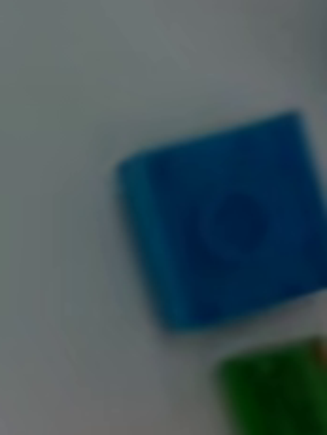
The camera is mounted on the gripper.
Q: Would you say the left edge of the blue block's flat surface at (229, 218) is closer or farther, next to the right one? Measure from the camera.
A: closer
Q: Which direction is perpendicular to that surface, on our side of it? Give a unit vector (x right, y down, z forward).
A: [0.42, -0.06, -0.91]
